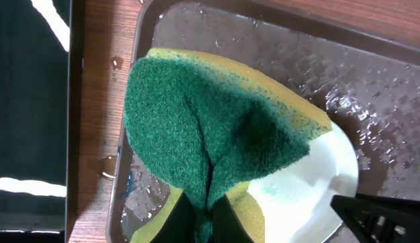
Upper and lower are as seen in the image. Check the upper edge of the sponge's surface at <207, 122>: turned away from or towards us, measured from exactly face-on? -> away from us
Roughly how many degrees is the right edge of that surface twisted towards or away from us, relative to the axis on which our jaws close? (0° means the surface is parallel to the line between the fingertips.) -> towards us by 5°
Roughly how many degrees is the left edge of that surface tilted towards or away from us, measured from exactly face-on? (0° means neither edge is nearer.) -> away from us by 5°
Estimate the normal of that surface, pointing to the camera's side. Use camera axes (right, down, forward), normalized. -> (-0.07, -0.15, -0.99)
